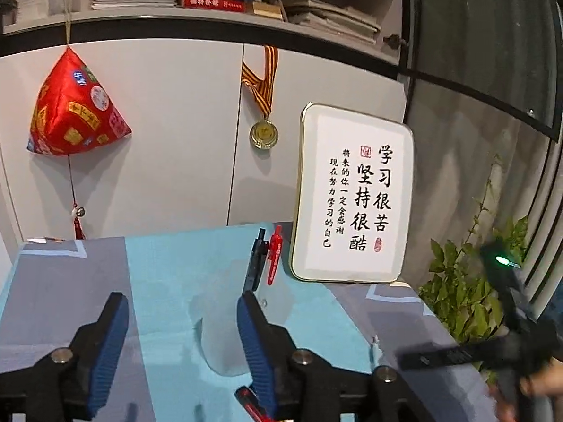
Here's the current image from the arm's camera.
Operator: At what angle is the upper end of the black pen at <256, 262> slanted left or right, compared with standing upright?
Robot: 0 degrees
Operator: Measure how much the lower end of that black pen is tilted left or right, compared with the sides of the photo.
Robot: left by 13 degrees
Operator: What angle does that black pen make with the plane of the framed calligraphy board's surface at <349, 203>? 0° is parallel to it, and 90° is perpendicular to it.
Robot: 11 degrees
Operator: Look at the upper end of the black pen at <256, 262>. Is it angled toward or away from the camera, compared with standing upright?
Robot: away
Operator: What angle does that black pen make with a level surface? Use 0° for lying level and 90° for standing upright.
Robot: 53 degrees
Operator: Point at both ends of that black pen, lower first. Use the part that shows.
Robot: <248, 296> and <264, 228>
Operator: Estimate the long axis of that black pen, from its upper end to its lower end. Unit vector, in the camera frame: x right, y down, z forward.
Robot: [-0.19, 0.97, -0.17]
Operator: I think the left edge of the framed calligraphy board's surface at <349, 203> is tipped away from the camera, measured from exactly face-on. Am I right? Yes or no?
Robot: no
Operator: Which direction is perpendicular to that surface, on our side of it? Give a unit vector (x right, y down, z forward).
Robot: [0.23, 0.07, -0.97]
